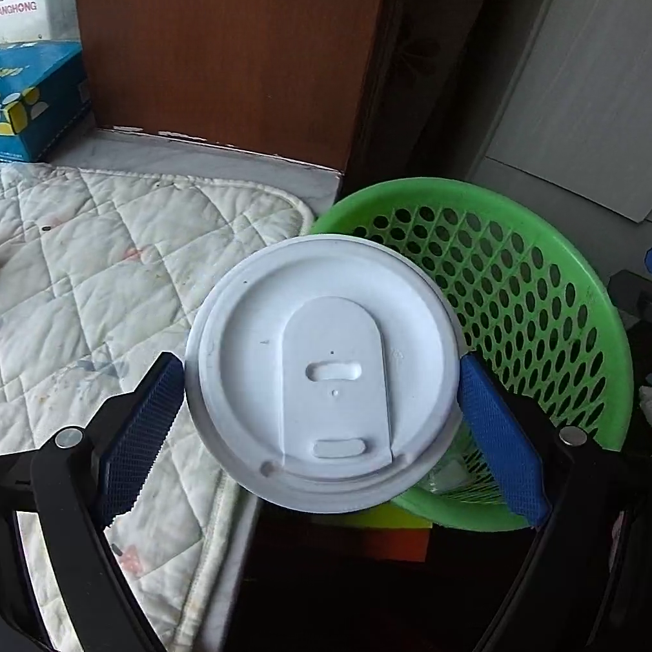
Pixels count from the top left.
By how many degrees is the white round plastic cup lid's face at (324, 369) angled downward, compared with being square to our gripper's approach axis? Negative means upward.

-43

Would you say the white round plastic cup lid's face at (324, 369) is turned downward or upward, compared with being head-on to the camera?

upward

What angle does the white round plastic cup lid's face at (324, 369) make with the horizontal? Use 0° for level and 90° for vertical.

13°

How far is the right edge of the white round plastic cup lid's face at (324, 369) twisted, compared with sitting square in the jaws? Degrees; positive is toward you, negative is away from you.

1

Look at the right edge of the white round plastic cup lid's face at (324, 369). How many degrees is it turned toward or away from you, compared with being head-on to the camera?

1° away from me

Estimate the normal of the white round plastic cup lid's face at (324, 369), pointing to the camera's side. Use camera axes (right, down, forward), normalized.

[0.02, -0.29, -0.96]

